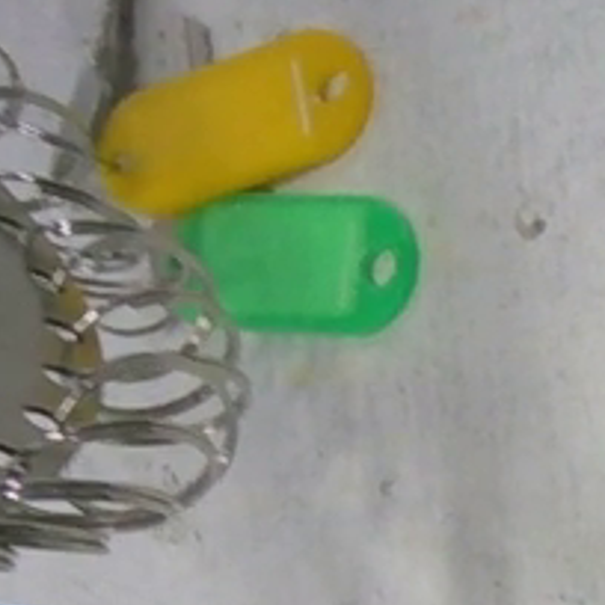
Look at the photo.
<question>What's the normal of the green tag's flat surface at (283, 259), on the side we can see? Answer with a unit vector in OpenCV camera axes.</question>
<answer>x=-0.70, y=-0.24, z=-0.67</answer>
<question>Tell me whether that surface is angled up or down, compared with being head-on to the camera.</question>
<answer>up</answer>
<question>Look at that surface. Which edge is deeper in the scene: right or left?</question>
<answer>left</answer>
